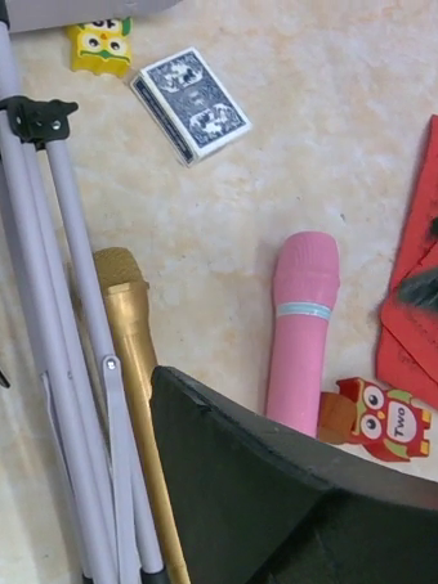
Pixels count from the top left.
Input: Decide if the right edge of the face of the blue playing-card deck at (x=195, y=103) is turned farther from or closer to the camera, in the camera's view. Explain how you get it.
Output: Normal (right, down, forward): x=0.53, y=-0.27, z=-0.80
Result: Farther from the camera
